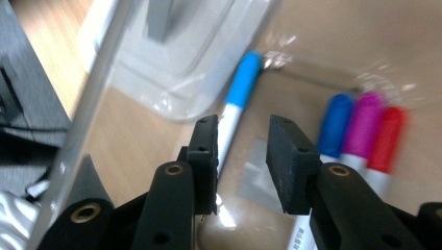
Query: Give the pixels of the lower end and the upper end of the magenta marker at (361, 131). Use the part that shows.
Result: (351, 170) and (372, 92)
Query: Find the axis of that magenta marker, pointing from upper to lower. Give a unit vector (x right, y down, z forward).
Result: (-0.31, 0.95, -0.07)
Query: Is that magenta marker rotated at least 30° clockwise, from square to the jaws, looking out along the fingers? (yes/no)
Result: no
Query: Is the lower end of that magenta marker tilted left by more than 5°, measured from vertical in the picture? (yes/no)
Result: yes
